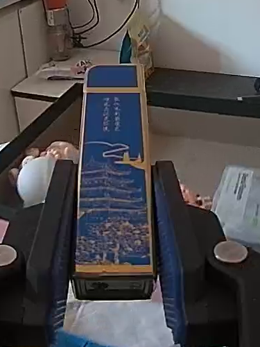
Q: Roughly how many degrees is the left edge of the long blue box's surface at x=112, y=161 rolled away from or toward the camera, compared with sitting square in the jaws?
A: Away by 1 degree
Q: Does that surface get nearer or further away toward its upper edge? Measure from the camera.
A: Further away
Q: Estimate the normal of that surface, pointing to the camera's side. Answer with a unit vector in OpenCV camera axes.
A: [0.02, -0.65, -0.76]
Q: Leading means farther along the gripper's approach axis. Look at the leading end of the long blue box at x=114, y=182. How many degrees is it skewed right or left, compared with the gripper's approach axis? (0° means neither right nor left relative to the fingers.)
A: Right by 1 degree
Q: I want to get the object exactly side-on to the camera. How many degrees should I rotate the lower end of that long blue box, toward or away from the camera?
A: Turn it away from the camera by 42 degrees
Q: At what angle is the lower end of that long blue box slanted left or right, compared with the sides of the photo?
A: 0 degrees
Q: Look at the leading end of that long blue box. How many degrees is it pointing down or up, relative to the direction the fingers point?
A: Up by 21 degrees
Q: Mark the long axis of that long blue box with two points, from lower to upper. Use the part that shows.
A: x=114, y=299 and x=114, y=64
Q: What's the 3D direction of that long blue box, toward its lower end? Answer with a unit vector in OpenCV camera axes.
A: [0.03, 0.77, -0.64]
